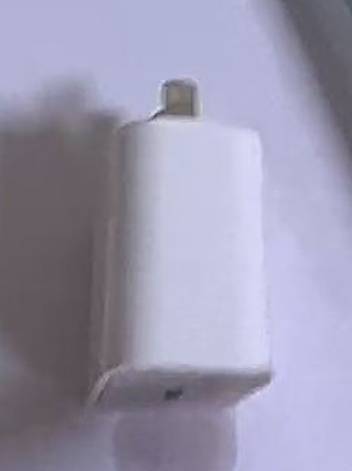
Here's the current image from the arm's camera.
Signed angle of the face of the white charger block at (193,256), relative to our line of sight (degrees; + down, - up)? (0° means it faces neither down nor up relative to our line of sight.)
-19
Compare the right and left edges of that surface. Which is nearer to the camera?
the left edge
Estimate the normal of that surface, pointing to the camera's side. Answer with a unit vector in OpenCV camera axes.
x=0.15, y=-0.34, z=-0.93
